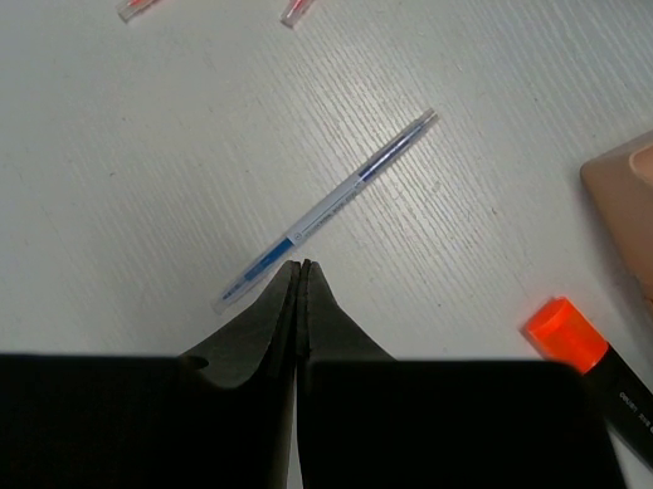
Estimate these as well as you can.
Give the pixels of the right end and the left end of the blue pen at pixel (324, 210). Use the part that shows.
(434, 112) and (215, 307)
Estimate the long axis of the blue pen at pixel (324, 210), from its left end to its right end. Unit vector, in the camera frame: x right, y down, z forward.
[0.75, -0.66, -0.04]
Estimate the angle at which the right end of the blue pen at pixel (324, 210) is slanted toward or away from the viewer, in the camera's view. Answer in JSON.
{"direction": "none", "degrees": 0}
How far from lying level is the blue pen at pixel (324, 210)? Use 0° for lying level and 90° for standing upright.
2°
